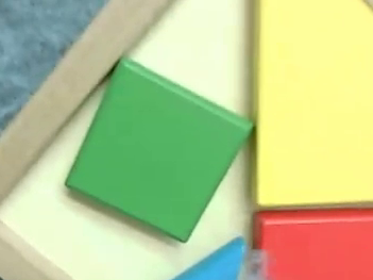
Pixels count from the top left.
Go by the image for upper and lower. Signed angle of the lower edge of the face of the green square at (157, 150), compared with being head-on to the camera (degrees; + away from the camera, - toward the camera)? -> 10
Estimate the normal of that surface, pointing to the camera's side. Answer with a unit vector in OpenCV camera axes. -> x=0.02, y=0.15, z=-0.99
